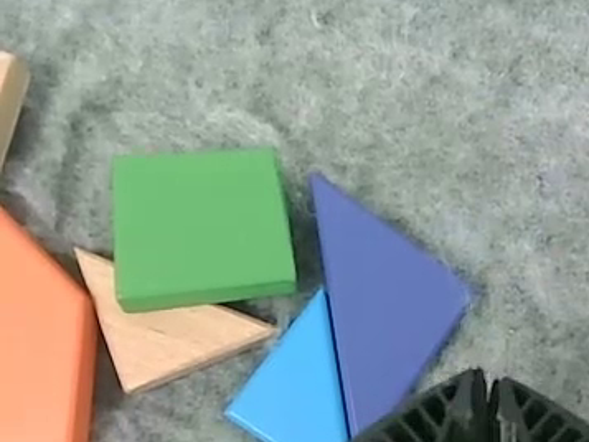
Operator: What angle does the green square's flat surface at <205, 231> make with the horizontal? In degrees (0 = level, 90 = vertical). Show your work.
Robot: Normal (right, down, forward): [-0.08, -0.42, -0.90]
Up: [-0.13, -0.32, -0.94]
Result: 6°
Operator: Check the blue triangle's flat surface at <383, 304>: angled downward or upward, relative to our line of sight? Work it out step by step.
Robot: Normal (right, down, forward): [-0.11, -0.32, -0.94]
Result: upward
